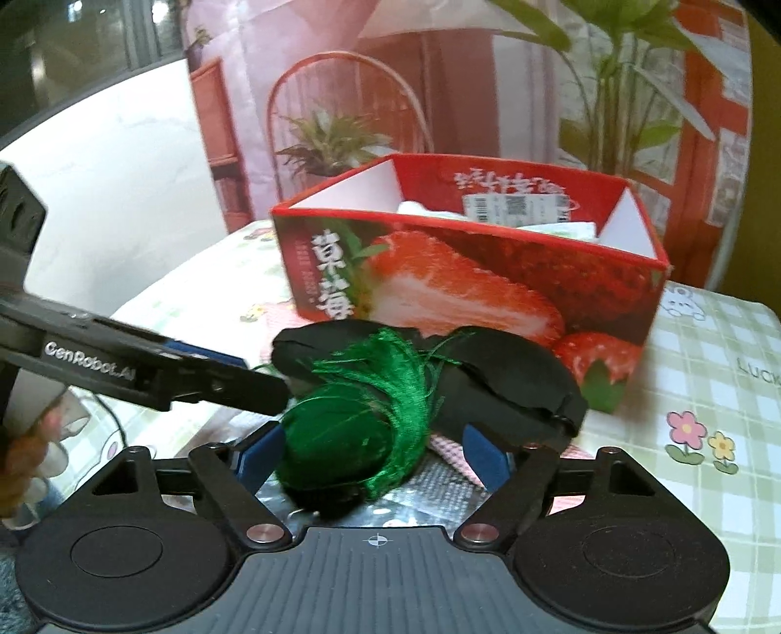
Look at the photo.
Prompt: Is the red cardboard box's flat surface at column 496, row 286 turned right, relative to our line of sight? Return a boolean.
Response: False

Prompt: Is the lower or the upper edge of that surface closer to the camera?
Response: Upper

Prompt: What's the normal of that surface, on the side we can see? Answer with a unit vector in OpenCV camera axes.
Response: x=-0.47, y=0.54, z=-0.69

